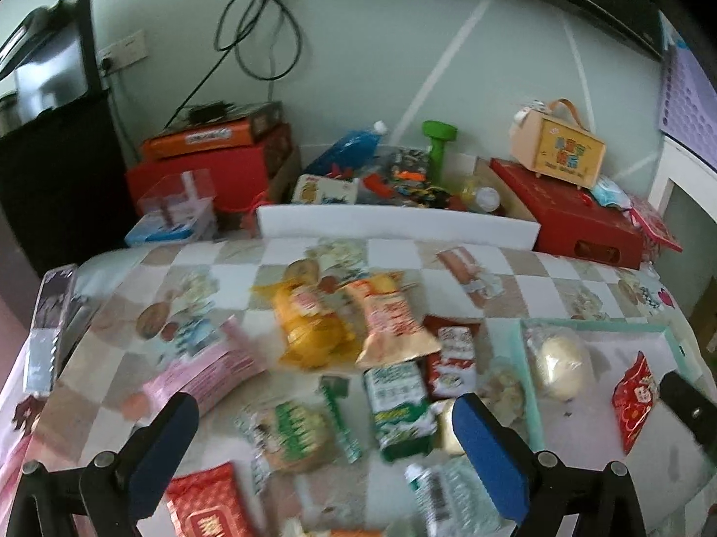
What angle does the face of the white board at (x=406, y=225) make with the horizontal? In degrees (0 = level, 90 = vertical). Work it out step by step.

Normal (right, down, forward): x=0.00, y=0.40, z=-0.92
Up: x=0.04, y=-0.77, z=-0.64
Result: 74 degrees

